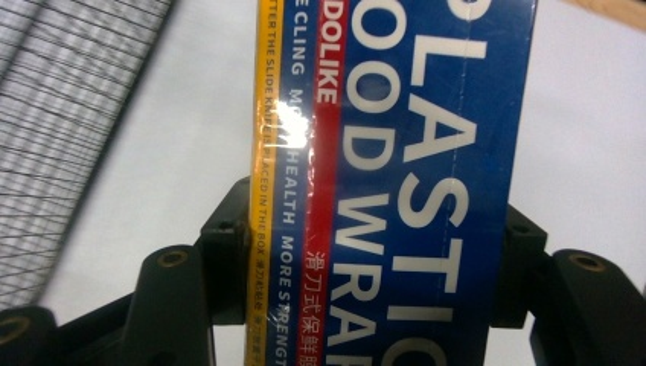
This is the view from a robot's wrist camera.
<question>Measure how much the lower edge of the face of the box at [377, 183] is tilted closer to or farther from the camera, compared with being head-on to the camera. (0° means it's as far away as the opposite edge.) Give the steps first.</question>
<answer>Normal (right, down, forward): (-0.03, 0.10, -0.99)
Result: 6° farther</answer>
